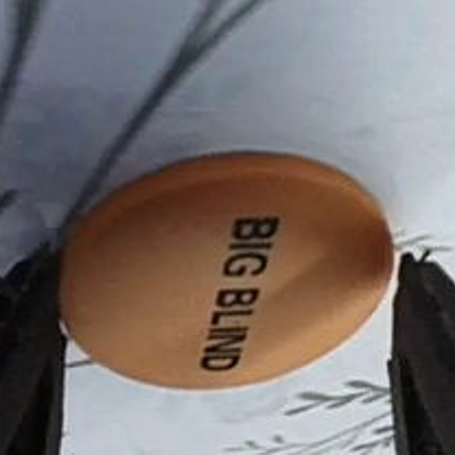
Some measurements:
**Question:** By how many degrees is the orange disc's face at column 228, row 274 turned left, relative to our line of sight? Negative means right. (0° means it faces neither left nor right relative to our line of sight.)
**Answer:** -12

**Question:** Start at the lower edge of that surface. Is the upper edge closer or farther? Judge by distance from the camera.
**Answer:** closer

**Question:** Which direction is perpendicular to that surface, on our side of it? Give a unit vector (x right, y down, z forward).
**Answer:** [0.15, 0.66, -0.74]

